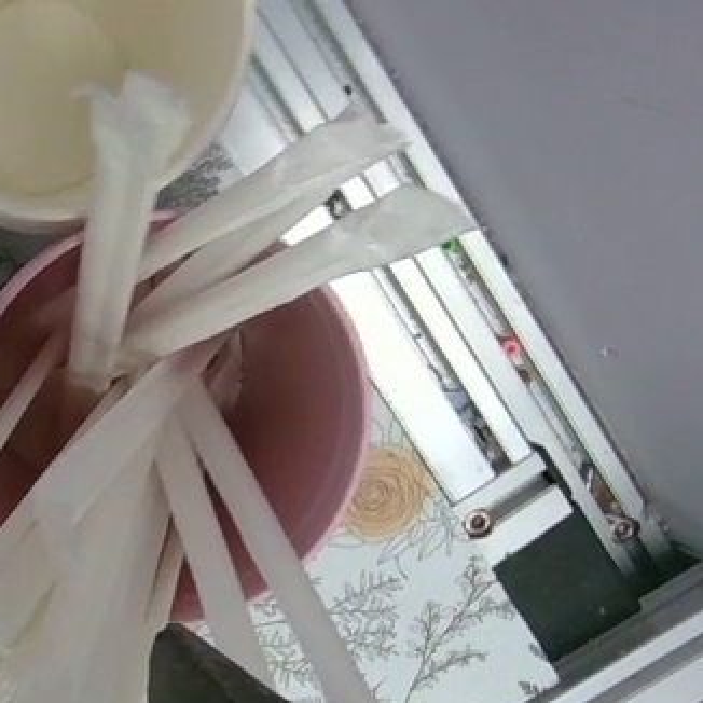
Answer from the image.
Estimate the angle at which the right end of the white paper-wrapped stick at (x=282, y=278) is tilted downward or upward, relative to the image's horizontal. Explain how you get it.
Ends: right (x=460, y=193); left (x=124, y=352)
Result: 25° upward.
